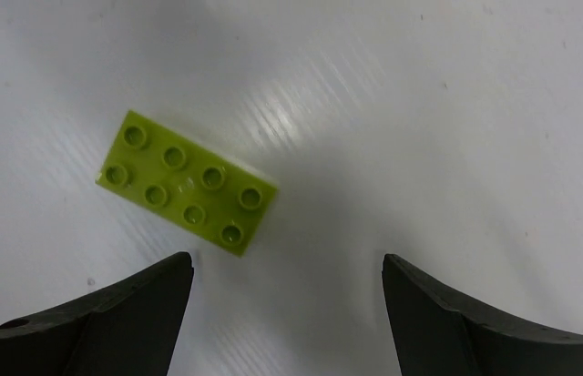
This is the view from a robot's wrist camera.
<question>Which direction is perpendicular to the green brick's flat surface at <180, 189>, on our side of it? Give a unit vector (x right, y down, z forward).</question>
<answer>(0.05, 0.02, -1.00)</answer>
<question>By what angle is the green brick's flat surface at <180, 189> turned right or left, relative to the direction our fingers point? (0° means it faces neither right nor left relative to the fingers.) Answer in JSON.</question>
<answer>{"direction": "right", "degrees": 6}</answer>
